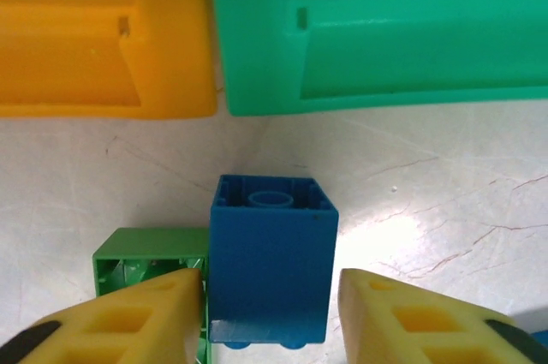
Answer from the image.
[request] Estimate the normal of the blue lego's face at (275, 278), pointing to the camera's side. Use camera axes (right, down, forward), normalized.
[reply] (0.06, 0.19, -0.98)
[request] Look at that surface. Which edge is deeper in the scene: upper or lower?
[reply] Lower.
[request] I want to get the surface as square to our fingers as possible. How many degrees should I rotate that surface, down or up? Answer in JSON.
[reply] {"turn": "down", "degrees": 19}
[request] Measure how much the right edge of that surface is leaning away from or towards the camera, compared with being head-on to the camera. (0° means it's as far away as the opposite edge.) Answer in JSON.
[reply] {"direction": "away", "degrees": 4}
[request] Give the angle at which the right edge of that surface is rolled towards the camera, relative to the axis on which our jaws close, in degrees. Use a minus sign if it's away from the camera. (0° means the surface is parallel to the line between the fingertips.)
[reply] -2
